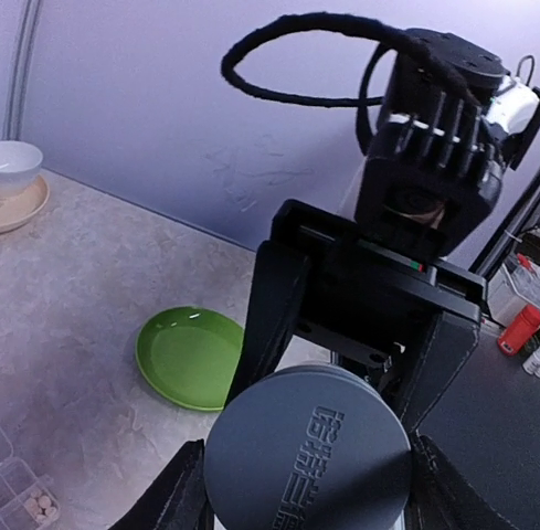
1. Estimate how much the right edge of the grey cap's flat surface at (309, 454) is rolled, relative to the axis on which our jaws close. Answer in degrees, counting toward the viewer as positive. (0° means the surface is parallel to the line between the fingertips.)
-1
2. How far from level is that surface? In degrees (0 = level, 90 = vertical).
43 degrees.
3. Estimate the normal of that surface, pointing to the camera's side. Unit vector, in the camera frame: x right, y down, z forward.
x=-0.07, y=-0.31, z=-0.95
